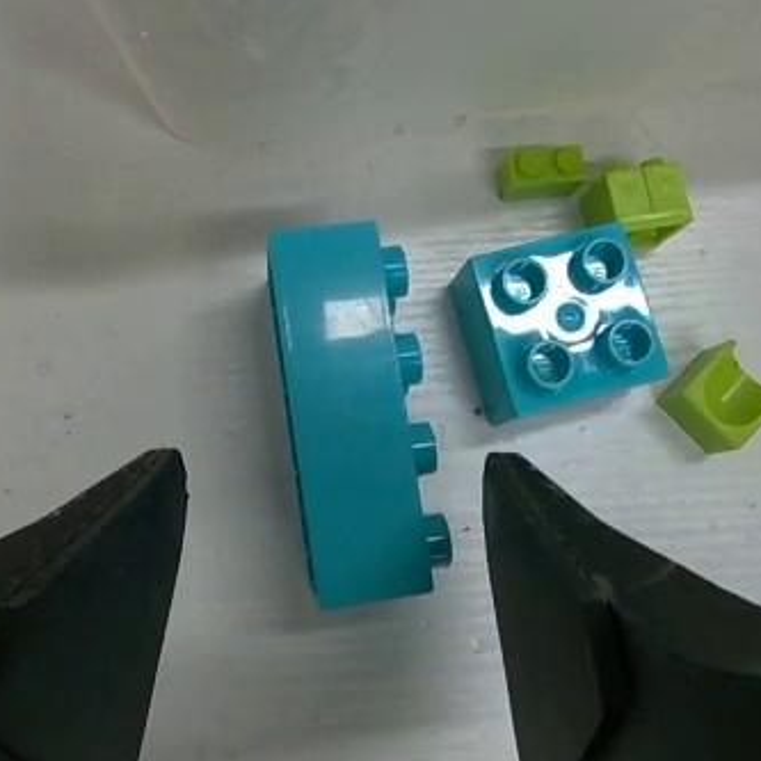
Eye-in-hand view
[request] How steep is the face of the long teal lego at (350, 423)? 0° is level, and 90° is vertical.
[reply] 0 degrees.
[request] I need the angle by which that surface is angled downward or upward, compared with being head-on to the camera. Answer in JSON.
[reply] {"direction": "up", "degrees": 6}
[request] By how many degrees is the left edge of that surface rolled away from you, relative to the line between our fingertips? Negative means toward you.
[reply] -6
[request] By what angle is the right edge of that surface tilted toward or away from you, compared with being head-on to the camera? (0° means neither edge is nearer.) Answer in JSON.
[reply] {"direction": "away", "degrees": 4}
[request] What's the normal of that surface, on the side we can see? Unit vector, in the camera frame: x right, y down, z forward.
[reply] x=0.10, y=-0.14, z=-0.98
